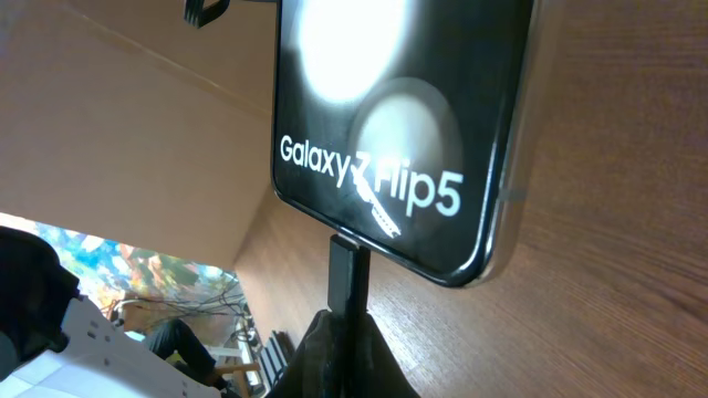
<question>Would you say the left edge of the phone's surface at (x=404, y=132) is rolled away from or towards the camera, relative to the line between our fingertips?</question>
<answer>away</answer>
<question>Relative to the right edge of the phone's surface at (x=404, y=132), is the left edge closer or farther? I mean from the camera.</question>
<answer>farther</answer>
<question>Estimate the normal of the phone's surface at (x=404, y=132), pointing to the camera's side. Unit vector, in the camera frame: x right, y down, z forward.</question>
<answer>[-0.76, 0.04, -0.65]</answer>
